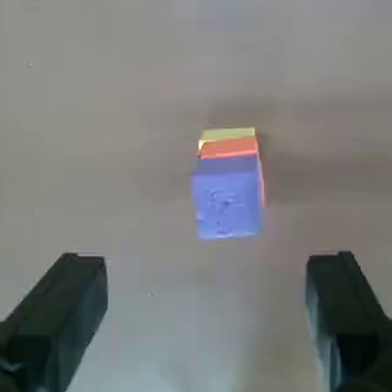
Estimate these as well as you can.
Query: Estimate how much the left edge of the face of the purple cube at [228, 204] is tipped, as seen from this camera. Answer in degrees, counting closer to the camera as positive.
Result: -3
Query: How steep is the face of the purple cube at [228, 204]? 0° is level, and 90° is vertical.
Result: 4°.
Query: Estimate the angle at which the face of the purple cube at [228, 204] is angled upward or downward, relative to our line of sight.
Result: Down by 25°.
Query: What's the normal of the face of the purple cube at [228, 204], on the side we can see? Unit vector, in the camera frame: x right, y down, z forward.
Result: x=-0.11, y=0.41, z=-0.91
